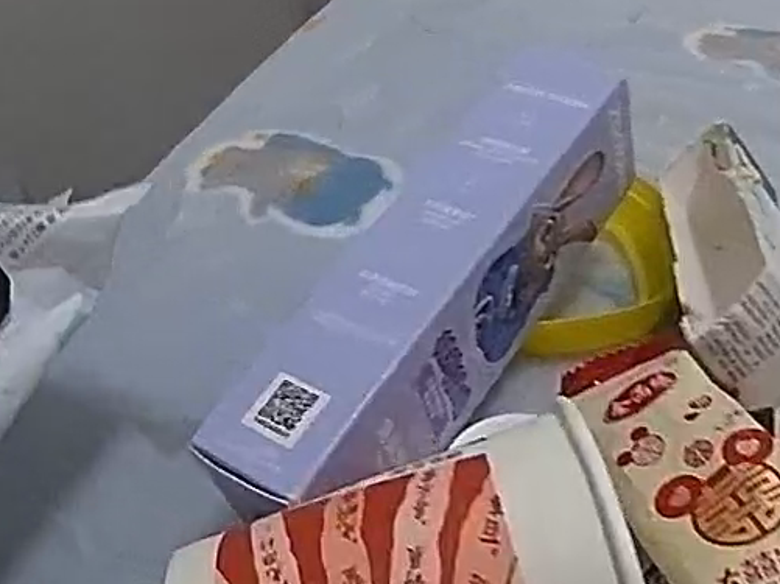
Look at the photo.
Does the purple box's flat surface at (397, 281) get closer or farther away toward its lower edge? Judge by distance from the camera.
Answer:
Closer
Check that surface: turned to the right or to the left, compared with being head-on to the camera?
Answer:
Left
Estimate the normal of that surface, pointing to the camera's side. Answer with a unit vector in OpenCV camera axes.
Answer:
(-0.20, -0.63, -0.75)
